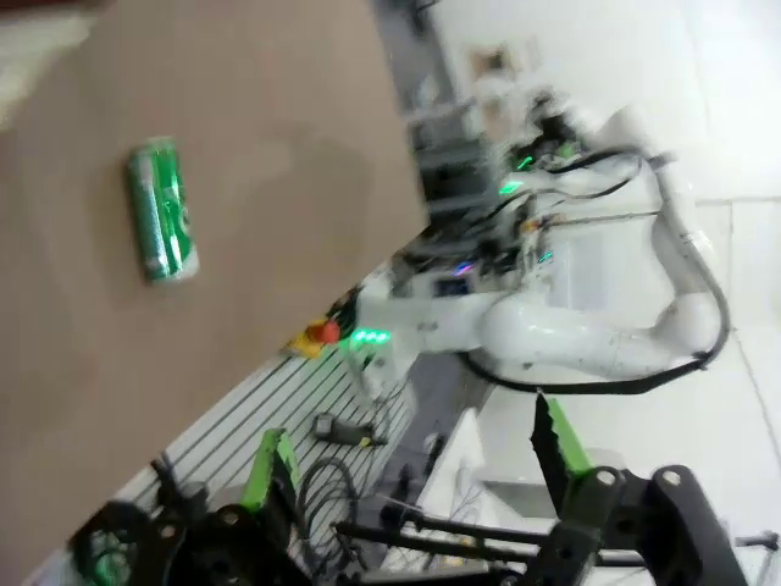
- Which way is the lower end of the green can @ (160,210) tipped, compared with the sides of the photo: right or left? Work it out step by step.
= Ends: lower (172,281); upper (151,139)
Result: right
